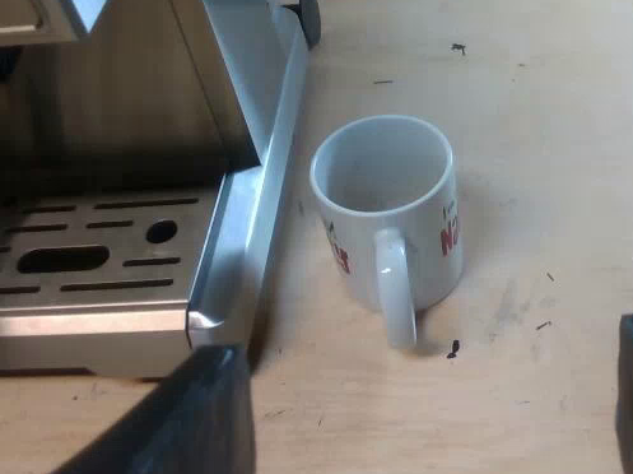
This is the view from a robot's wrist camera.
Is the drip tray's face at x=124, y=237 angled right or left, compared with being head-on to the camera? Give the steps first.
Normal (right, down, forward): (-0.21, -0.65, -0.73)
Result: Left.
